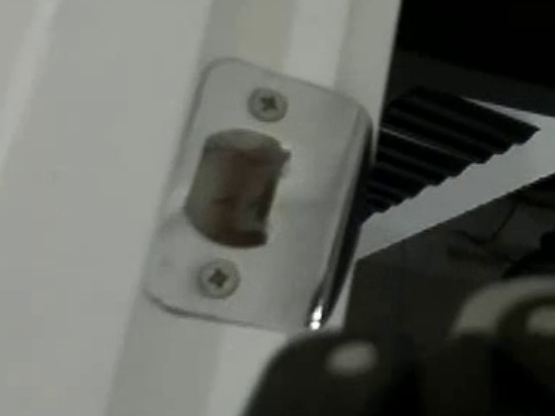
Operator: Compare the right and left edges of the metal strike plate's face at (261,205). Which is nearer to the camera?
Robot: the left edge
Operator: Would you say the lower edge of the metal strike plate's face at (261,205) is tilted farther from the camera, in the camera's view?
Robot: no
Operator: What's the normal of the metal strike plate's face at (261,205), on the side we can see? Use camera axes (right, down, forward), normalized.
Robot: (0.36, -0.19, -0.91)
